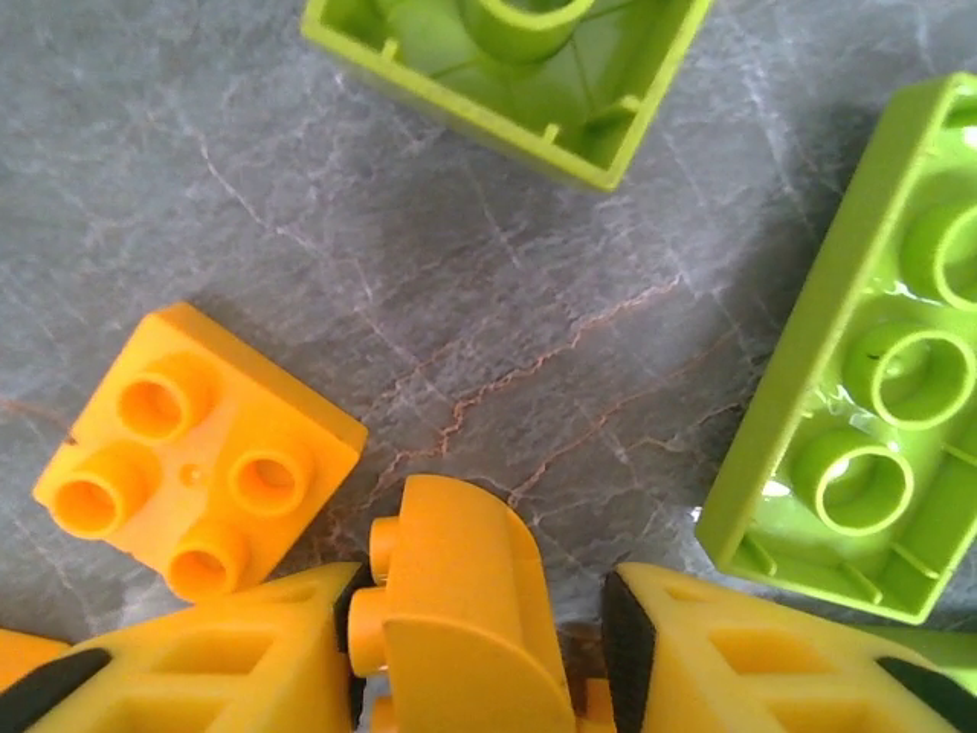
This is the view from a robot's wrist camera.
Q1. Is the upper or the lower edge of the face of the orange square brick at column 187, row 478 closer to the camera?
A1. the upper edge

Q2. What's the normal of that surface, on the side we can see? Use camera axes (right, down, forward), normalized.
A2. (0.07, 0.26, -0.96)

